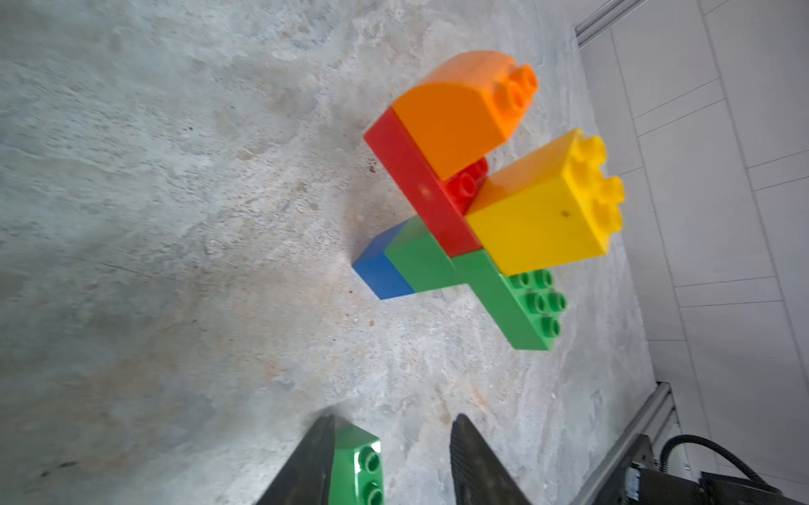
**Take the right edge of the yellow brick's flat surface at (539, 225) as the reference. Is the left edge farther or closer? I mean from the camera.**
farther

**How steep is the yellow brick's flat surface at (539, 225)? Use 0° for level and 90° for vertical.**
87°

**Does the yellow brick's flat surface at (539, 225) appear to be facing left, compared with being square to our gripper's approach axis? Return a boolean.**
true

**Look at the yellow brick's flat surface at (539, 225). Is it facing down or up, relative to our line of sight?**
down

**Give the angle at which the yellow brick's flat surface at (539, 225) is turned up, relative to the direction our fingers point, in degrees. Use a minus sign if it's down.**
-21

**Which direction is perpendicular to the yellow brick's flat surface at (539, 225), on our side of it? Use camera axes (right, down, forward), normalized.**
(-0.47, 0.62, -0.63)

